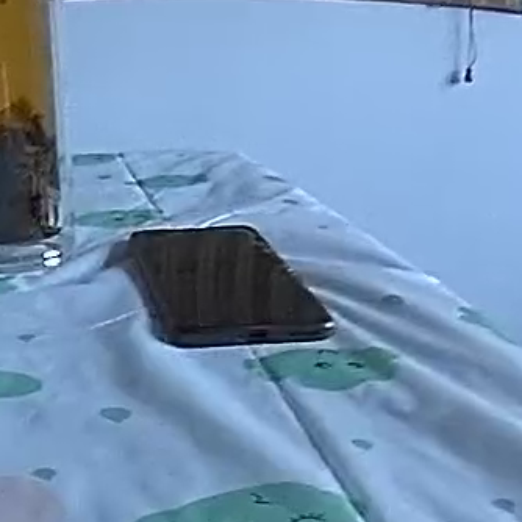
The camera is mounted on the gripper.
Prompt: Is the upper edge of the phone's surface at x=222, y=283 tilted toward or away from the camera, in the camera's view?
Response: away from the camera

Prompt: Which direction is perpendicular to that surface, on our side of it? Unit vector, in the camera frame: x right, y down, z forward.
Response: x=0.02, y=-0.95, z=-0.31

